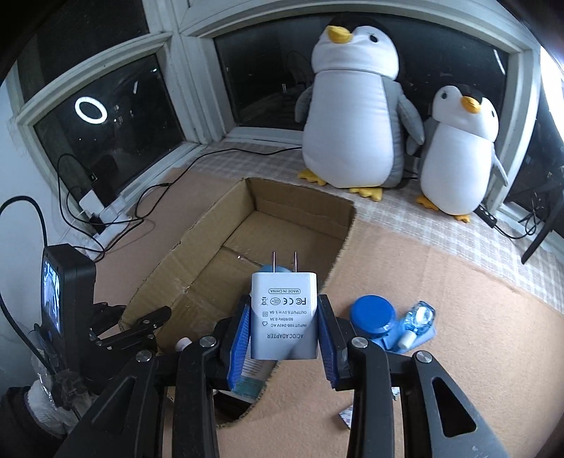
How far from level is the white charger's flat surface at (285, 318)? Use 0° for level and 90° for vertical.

14 degrees

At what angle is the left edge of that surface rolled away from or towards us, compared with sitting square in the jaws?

away from us by 1 degree

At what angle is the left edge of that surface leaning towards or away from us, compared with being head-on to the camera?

away from us by 1 degree

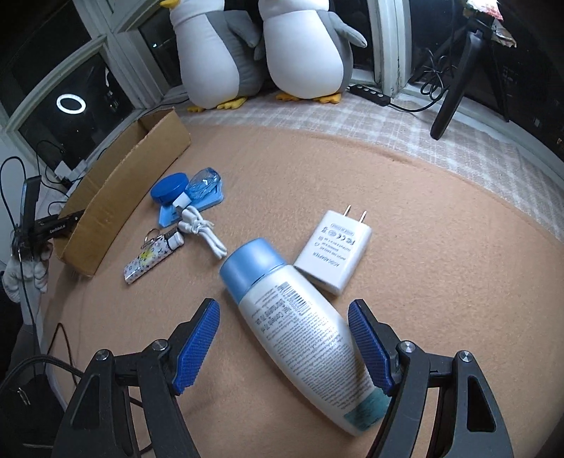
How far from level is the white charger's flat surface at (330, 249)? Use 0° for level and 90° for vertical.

2 degrees

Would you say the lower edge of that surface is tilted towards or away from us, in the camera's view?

towards us

